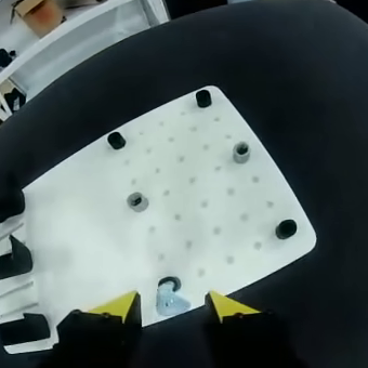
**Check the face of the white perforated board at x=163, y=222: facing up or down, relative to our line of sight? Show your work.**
Normal (right, down, forward): x=-0.18, y=-0.40, z=-0.90
Result: up

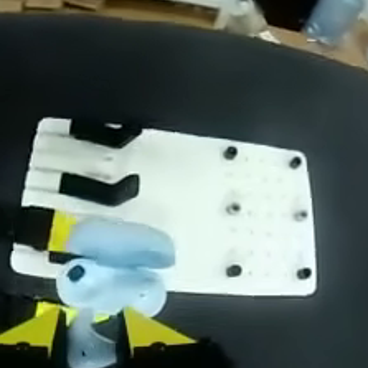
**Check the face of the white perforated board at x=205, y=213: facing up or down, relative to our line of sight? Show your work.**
Normal (right, down, forward): x=0.25, y=-0.38, z=-0.89
Result: up

